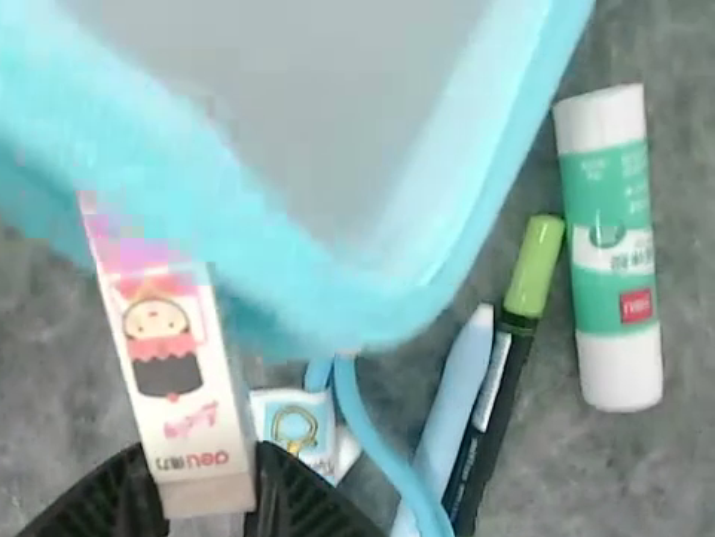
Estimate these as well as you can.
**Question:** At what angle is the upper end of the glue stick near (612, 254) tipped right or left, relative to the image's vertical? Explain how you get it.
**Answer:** Ends: upper (596, 90); lower (626, 412)
Result: 5° left.

